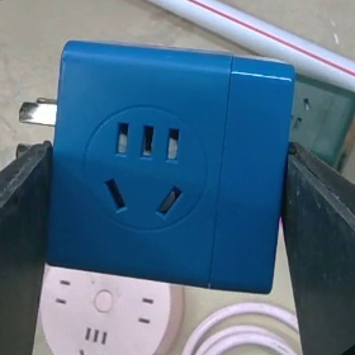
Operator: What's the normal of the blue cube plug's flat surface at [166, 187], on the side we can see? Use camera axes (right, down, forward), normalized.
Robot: x=-0.08, y=0.21, z=-0.98
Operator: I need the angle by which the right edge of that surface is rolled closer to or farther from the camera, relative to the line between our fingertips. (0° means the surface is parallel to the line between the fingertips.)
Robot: closer to the camera by 5 degrees
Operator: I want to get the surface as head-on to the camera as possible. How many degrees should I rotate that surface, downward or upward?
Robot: turn it upward by 13 degrees
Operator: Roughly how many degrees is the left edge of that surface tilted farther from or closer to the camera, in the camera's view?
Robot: farther from the camera by 6 degrees
